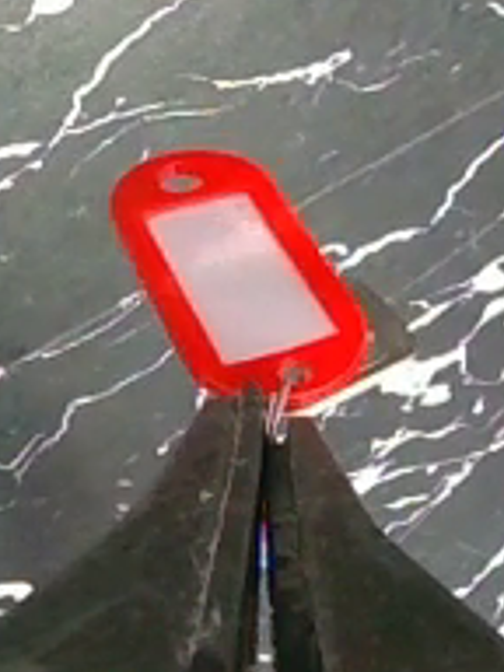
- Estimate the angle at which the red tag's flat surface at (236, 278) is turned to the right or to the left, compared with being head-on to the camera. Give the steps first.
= Normal (right, down, forward): x=-0.09, y=-0.66, z=-0.75
Result: 7° to the left
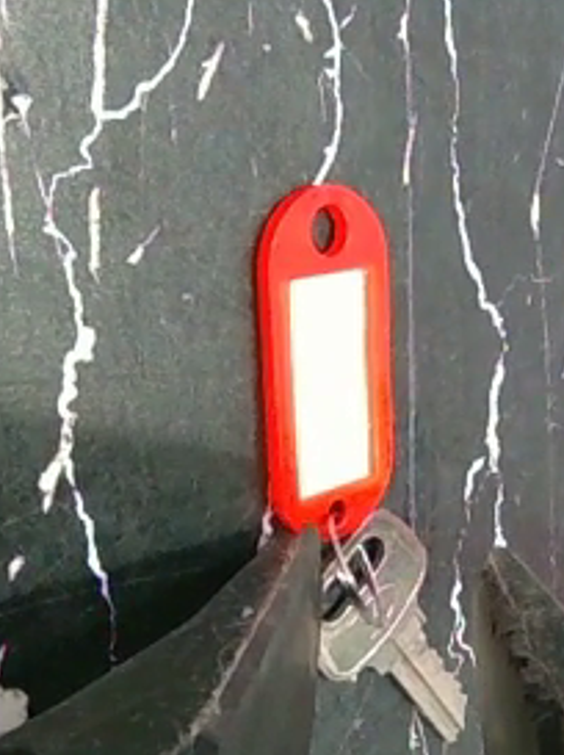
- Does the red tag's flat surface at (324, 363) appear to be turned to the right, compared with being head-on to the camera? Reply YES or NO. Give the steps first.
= Normal (right, down, forward): x=0.68, y=0.13, z=-0.72
Result: YES
